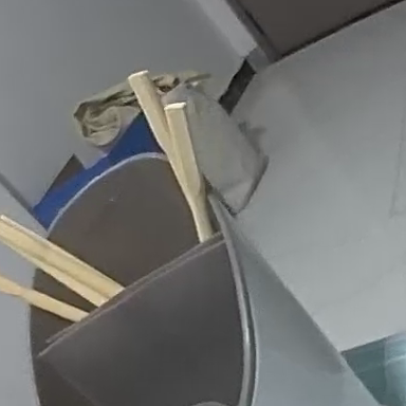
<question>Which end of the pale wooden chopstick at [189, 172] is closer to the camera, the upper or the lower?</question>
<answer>Upper</answer>
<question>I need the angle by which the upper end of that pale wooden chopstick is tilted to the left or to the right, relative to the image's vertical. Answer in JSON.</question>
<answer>{"direction": "left", "degrees": 15}</answer>
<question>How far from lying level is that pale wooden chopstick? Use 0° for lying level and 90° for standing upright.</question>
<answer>65°</answer>
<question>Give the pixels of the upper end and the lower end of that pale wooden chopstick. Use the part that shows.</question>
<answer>[171, 104] and [207, 241]</answer>
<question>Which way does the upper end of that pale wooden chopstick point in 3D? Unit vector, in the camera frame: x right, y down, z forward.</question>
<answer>(-0.23, -0.87, -0.43)</answer>
